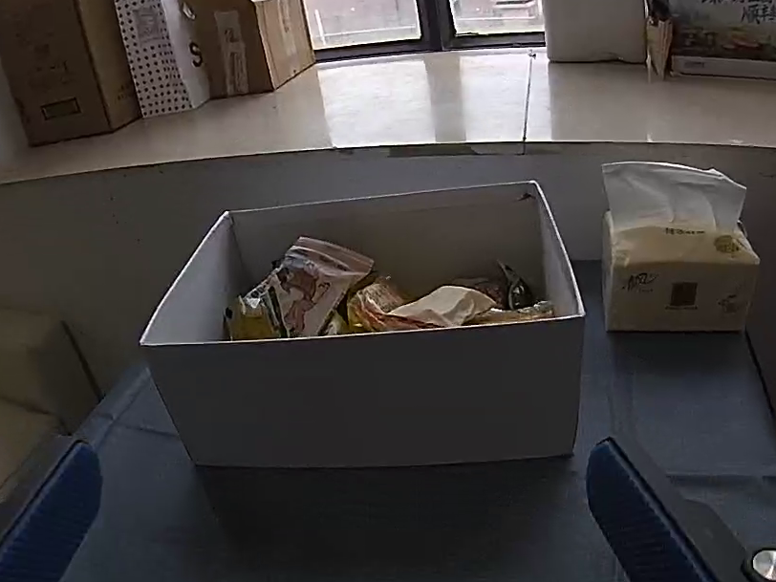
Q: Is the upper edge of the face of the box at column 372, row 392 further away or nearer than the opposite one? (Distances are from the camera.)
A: nearer
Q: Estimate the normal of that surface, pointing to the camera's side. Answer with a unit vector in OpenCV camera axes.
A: x=-0.06, y=0.54, z=-0.84
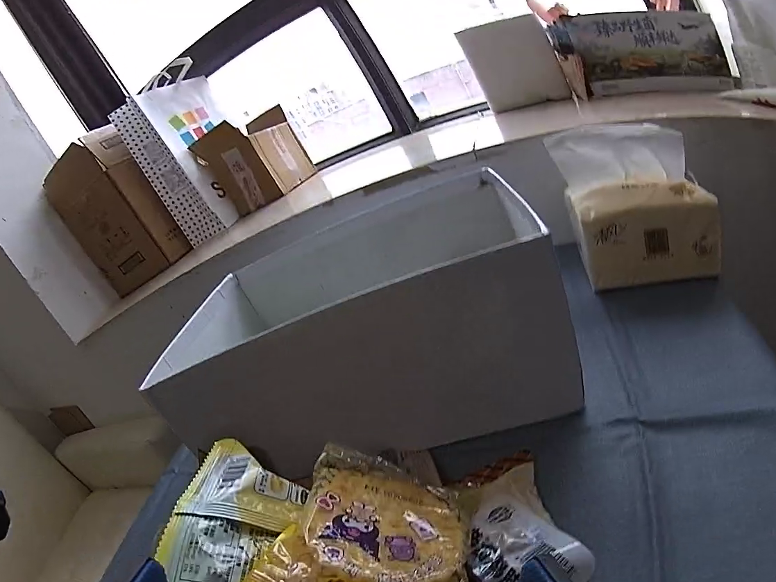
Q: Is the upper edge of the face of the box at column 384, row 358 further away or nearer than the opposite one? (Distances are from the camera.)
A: nearer
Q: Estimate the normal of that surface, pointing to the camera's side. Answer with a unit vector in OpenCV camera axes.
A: x=-0.04, y=0.42, z=-0.91
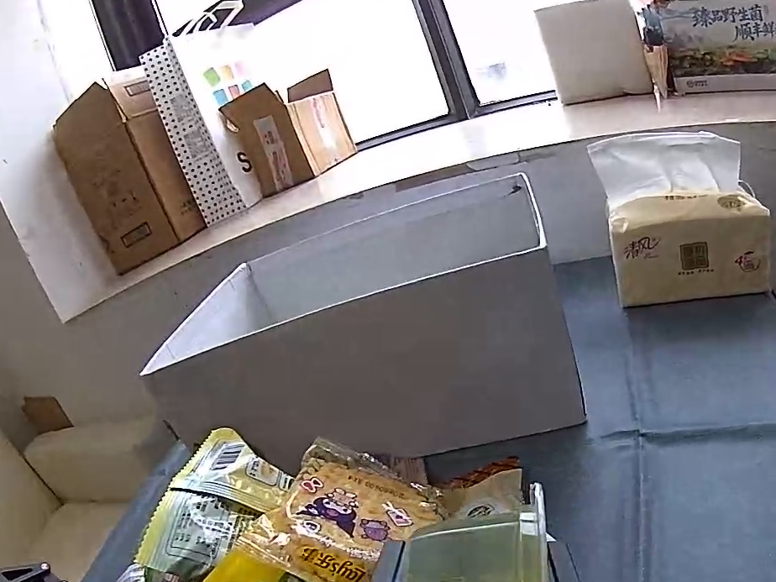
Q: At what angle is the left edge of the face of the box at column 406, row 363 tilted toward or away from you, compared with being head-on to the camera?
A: away by 8 deg
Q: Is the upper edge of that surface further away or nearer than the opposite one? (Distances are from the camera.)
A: nearer
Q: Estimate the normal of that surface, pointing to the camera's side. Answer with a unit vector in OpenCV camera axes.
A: x=-0.15, y=0.41, z=-0.90
